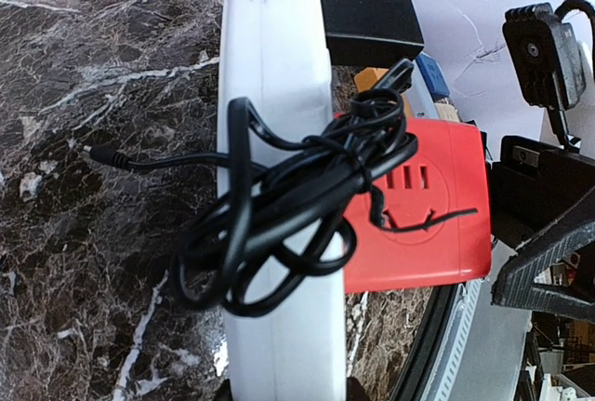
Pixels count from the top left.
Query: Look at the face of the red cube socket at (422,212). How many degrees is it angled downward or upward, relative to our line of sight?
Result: up by 6°
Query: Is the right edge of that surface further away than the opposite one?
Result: yep
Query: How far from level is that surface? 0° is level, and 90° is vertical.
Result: 34°
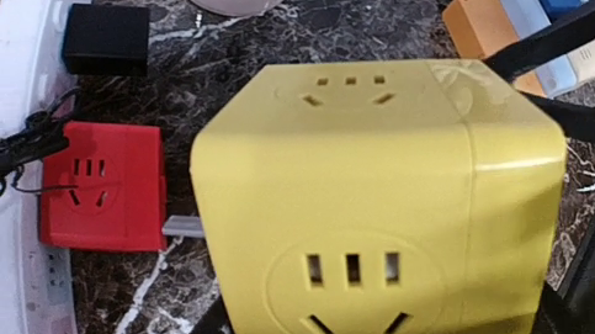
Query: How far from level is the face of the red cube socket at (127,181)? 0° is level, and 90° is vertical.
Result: 0°
